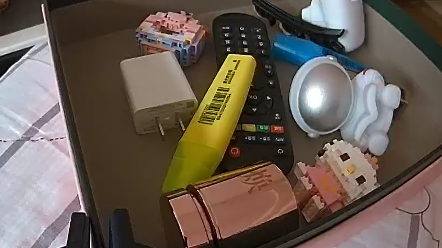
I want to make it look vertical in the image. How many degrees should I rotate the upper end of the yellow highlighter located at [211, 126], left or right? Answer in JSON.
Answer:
{"turn": "left", "degrees": 27}
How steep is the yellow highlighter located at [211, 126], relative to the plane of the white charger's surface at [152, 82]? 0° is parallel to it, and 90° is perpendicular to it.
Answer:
8 degrees
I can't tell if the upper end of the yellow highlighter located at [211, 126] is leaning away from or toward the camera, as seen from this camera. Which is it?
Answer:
Away
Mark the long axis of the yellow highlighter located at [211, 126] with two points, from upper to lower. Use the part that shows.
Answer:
[246, 53] and [173, 198]
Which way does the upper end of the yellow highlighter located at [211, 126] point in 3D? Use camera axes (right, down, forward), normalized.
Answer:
[0.38, -0.77, 0.52]
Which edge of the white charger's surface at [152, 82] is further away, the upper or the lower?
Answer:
The upper edge
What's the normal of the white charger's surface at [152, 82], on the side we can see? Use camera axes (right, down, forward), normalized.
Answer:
[0.10, -0.65, -0.76]
